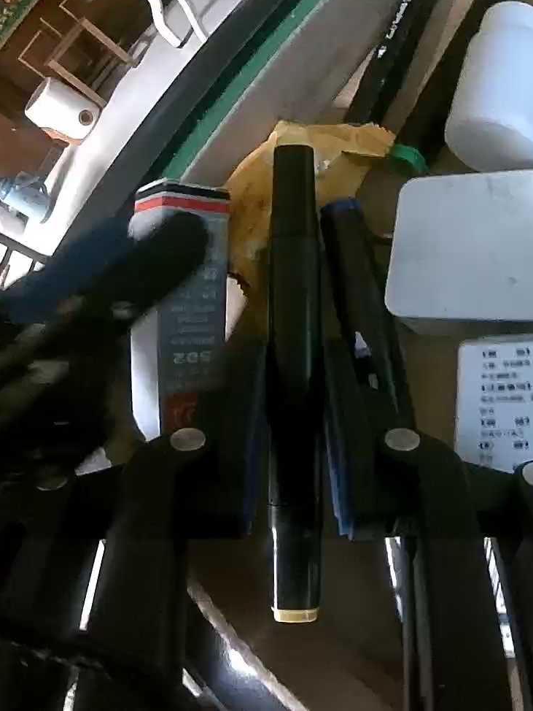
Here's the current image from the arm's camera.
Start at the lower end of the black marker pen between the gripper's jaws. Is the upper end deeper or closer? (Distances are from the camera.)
Deeper.
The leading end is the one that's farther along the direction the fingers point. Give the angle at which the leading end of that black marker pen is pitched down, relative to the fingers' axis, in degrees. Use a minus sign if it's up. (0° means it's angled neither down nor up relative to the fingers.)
-51
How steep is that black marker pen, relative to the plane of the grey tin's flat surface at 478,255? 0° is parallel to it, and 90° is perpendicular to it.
5°.
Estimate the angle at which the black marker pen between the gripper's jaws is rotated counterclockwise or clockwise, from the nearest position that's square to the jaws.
1° counterclockwise.
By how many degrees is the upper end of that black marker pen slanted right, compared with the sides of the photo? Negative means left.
-1
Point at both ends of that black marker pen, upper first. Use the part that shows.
291,144 and 298,623
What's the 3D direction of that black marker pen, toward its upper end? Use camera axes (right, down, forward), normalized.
[0.00, -0.98, 0.17]
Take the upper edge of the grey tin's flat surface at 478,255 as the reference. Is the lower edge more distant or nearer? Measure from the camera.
Nearer.
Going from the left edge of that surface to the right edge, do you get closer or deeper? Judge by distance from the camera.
Closer.
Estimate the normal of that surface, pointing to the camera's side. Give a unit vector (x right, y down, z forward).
[-0.55, -0.23, -0.81]
